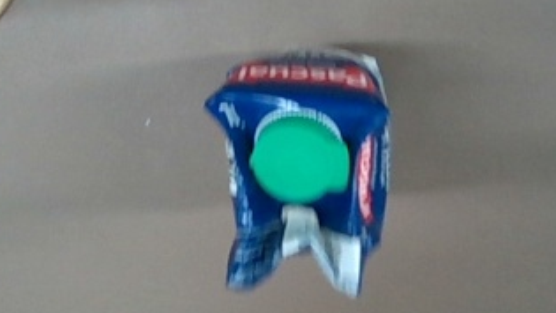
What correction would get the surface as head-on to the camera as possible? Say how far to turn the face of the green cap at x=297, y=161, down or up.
turn it 18 degrees up
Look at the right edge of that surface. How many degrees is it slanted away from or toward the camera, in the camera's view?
4 degrees toward the camera
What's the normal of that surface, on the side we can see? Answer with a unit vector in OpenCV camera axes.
(-0.09, 0.30, -0.95)
